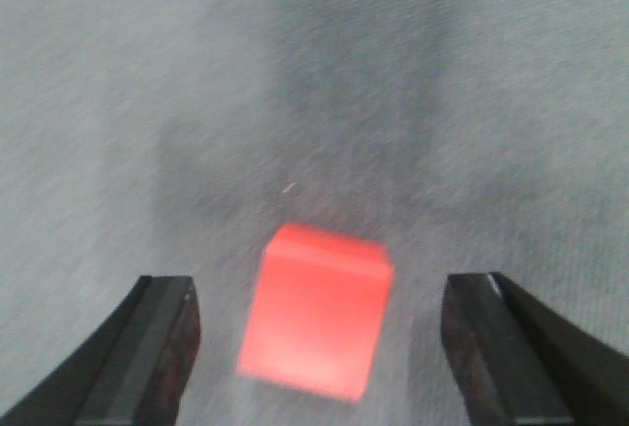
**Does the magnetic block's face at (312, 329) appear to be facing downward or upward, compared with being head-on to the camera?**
downward

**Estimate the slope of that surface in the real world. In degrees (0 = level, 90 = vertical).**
2°

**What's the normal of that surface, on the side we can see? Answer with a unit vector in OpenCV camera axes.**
x=-0.06, y=0.08, z=-0.99

